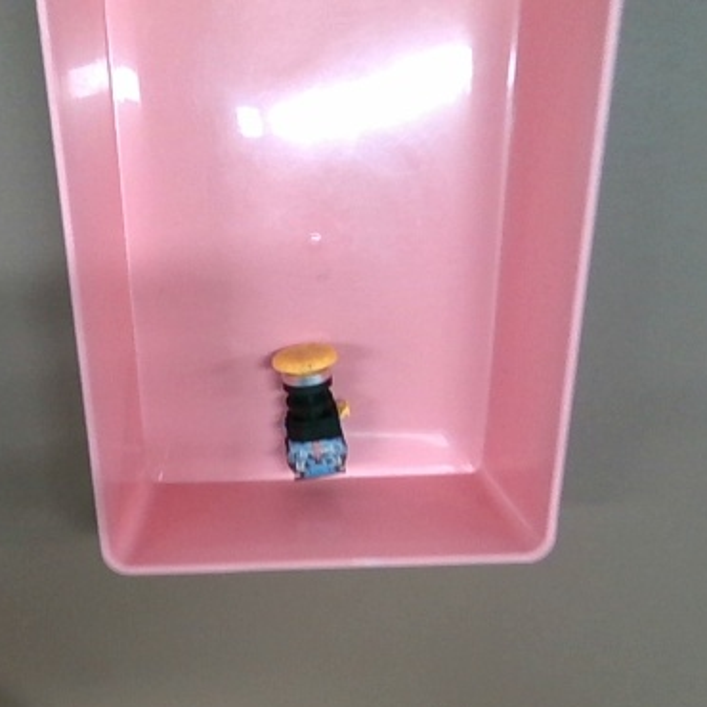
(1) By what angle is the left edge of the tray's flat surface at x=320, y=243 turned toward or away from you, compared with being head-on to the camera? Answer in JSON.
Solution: {"direction": "toward", "degrees": 4}
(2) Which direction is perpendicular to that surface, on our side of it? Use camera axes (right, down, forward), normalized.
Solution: x=0.11, y=0.24, z=-0.96
